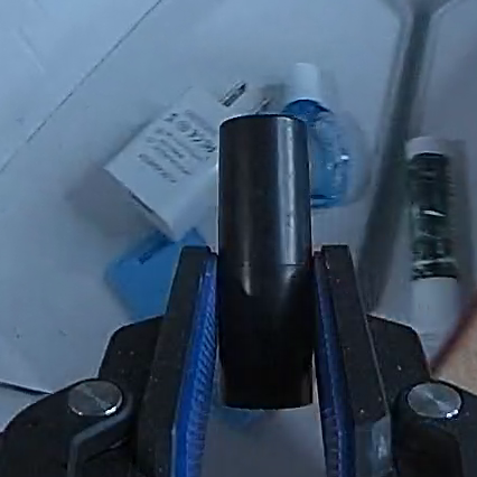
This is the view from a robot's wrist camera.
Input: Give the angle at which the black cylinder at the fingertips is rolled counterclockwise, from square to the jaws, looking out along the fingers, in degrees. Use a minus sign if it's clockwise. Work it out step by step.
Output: Ends: upper (258, 112); lower (271, 410)
Axis, lower to upper (right, down, forward): x=-0.03, y=-1.00, z=0.09
Fingers: x=0.03, y=-0.46, z=0.89
Result: 3
